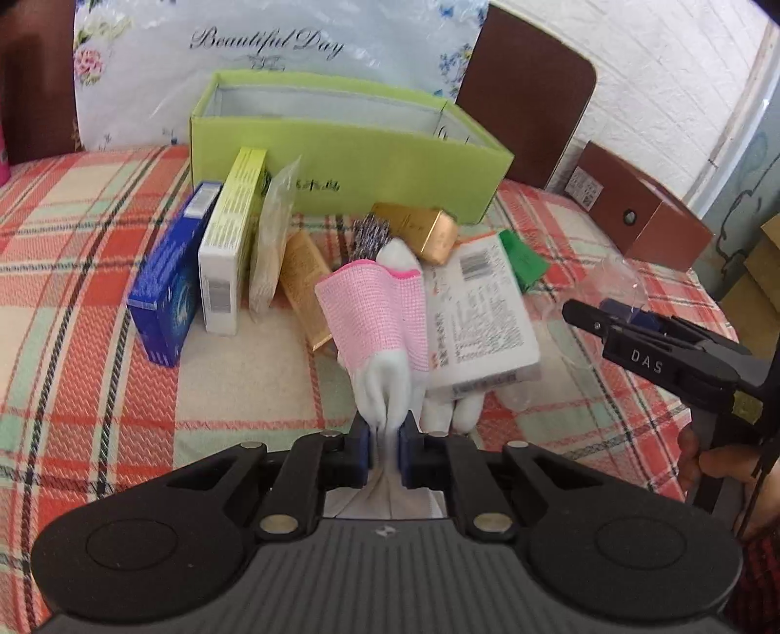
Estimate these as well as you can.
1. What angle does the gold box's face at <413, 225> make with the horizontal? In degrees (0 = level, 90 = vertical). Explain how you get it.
Normal (right, down, forward): x=-0.67, y=-0.26, z=-0.70
Up: x=0.27, y=-0.63, z=-0.73
Result: 61 degrees.
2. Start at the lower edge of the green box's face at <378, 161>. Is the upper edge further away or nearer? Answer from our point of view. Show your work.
Normal (right, down, forward): x=0.22, y=0.81, z=-0.55
Result: Nearer.
